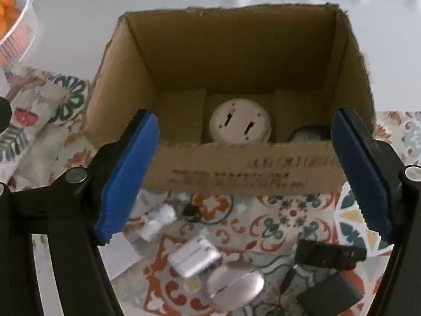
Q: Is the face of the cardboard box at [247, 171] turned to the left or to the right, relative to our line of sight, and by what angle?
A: Left by 6 deg.
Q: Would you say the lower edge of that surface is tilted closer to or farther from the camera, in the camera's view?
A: Farther.
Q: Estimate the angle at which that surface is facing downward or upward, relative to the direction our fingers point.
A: Down by 31 deg.
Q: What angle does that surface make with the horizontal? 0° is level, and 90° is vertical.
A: 88 deg.
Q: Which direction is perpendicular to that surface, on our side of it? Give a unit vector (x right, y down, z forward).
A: (-0.09, 0.93, -0.34)
